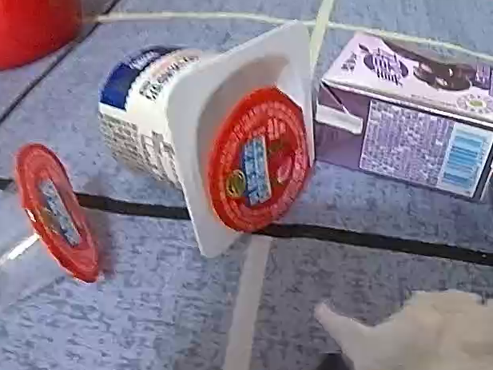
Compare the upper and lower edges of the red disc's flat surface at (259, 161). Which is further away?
The lower edge.
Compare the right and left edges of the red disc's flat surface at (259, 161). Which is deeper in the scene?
The right edge.
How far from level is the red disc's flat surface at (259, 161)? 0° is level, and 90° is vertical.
76°.
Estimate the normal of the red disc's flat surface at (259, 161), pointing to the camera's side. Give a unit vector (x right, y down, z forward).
(0.71, 0.21, -0.67)
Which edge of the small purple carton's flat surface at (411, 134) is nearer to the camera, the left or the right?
The right edge.
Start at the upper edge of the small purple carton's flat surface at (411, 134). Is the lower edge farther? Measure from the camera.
Yes.
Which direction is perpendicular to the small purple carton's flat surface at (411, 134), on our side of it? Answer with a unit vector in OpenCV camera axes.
(-0.42, 0.59, -0.69)
